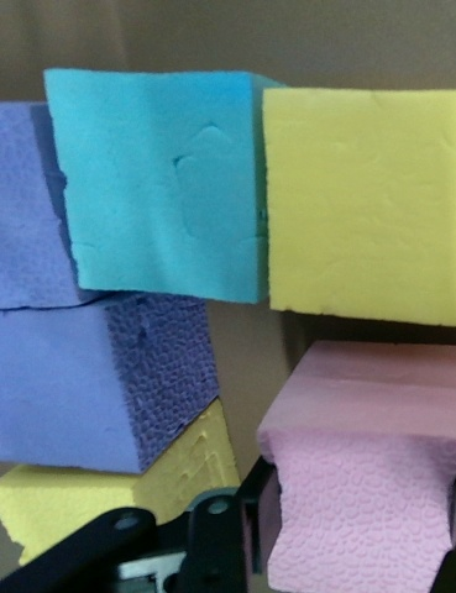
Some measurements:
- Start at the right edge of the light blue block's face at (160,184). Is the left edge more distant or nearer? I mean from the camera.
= more distant
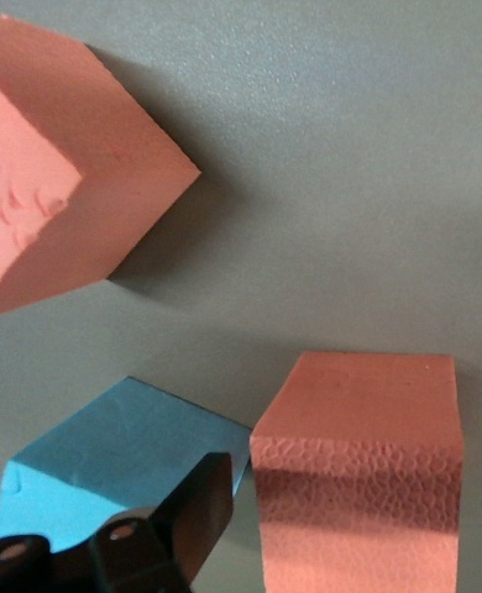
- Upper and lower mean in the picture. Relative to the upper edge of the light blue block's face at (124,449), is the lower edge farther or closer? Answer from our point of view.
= closer
